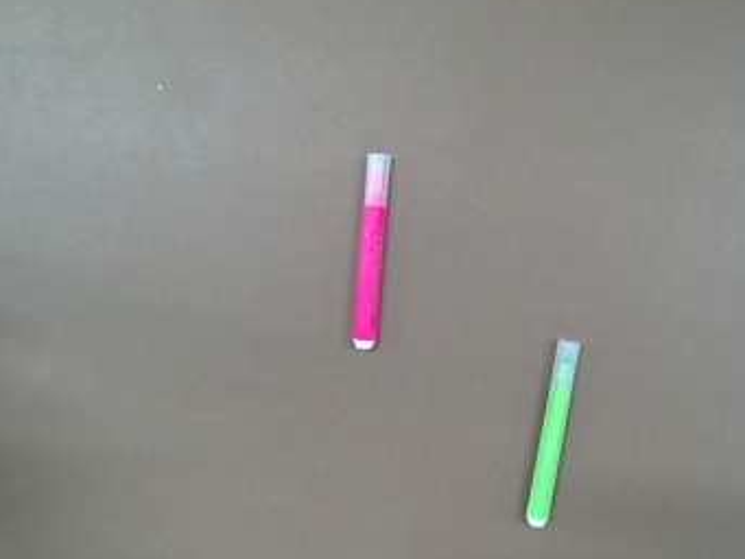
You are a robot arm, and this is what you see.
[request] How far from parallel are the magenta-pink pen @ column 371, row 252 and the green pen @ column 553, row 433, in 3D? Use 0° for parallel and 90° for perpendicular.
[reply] 5 degrees
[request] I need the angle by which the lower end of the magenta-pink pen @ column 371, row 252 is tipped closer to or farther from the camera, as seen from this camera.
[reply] closer to the camera by 2 degrees
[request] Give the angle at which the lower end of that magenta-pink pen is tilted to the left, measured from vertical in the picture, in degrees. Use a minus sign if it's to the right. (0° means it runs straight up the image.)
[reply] 5
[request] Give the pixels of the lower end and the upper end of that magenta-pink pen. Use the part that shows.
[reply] column 363, row 348 and column 379, row 154
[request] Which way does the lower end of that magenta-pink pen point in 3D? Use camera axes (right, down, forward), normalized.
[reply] x=-0.09, y=1.00, z=0.00
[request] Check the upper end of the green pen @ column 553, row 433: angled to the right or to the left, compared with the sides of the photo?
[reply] to the right
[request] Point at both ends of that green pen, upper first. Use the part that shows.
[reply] column 569, row 340 and column 535, row 527
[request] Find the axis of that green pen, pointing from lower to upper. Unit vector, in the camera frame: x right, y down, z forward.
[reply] x=0.16, y=-0.99, z=-0.05
